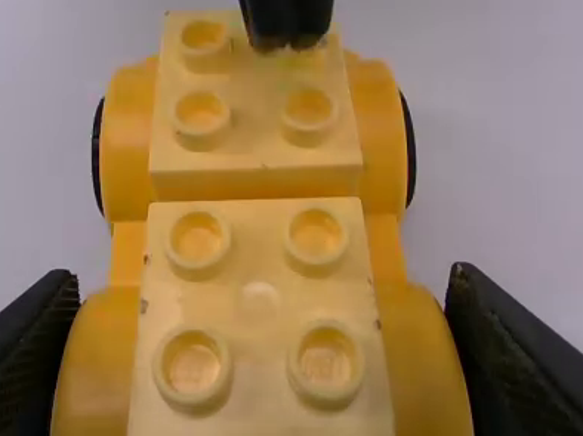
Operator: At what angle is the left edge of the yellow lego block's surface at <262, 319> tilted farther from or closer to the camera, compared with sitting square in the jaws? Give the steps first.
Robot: Normal (right, down, forward): [0.06, -0.41, -0.91]
Line between the fingertips: [1.00, -0.01, 0.05]
Result: Closer to the camera by 1 degree.
